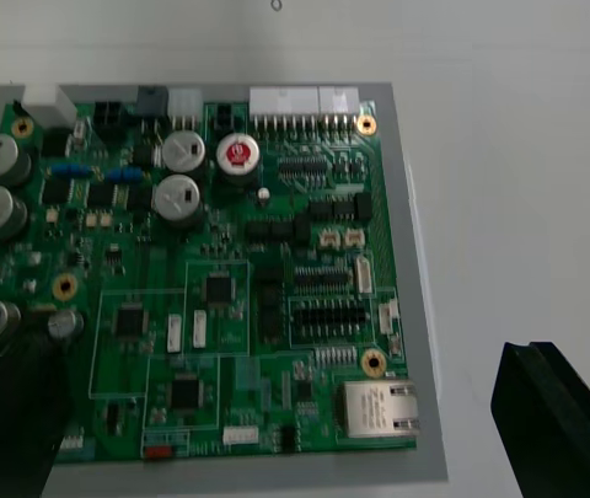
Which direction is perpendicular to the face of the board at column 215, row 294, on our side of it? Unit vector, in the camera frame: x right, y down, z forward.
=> (0.05, -0.18, -0.98)
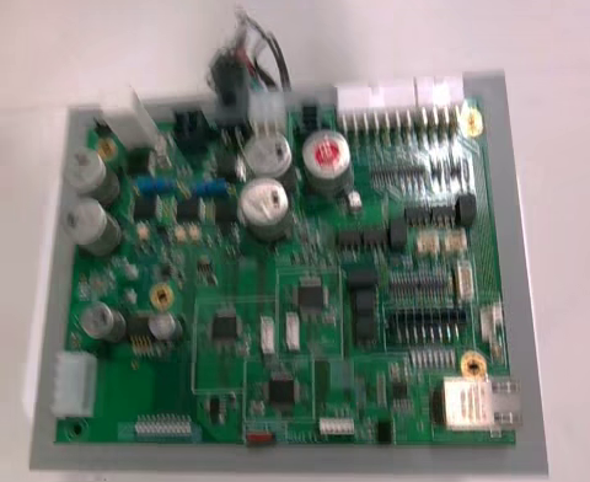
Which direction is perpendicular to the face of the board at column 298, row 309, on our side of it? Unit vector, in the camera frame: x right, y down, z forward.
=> (-0.12, -0.36, -0.92)
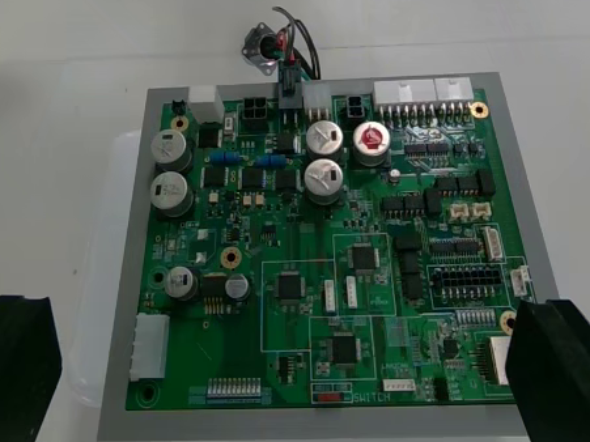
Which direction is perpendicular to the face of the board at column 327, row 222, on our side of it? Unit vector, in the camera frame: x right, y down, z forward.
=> (-0.07, -0.26, -0.96)
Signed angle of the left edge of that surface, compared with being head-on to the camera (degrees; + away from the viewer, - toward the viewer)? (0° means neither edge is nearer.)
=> 1
